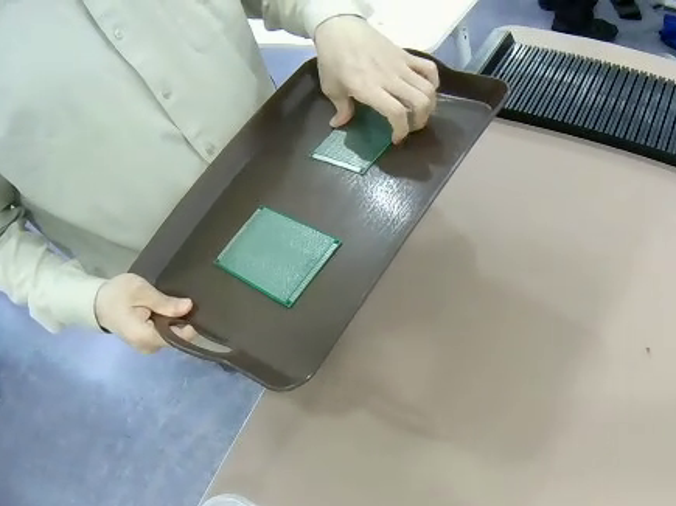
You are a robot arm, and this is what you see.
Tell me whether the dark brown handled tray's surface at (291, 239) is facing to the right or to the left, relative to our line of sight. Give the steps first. Normal (right, down, forward): [-0.33, -0.54, -0.78]
Result: Left.
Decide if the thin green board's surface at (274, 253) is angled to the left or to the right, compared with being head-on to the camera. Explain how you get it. Normal (right, down, forward): [-0.32, -0.55, -0.77]
Result: Left.
